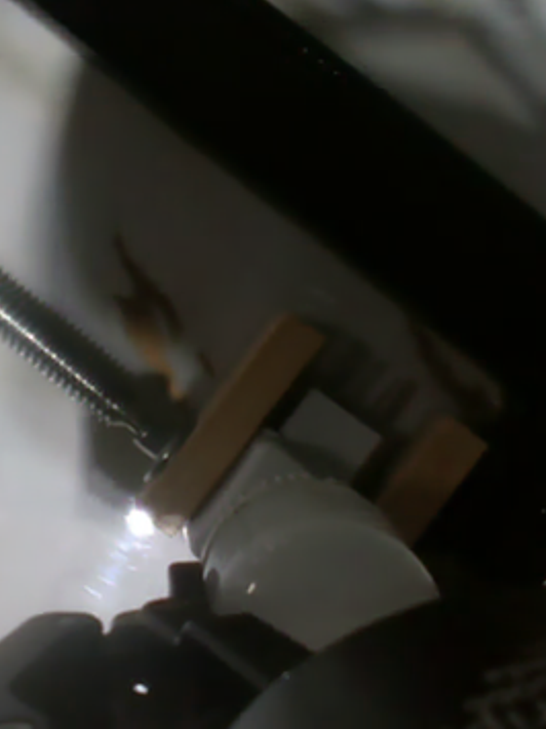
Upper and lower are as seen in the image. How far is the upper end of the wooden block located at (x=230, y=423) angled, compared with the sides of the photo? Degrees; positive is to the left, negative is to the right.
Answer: -36
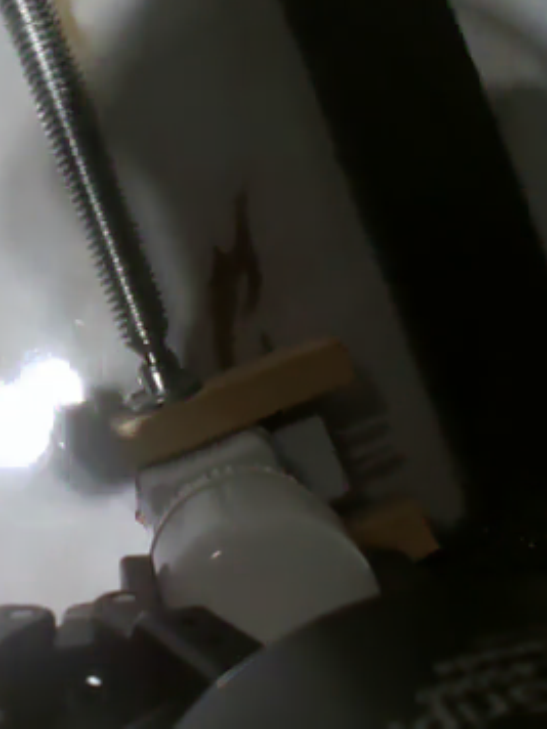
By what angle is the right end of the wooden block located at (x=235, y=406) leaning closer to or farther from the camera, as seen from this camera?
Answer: 25 degrees farther from the camera
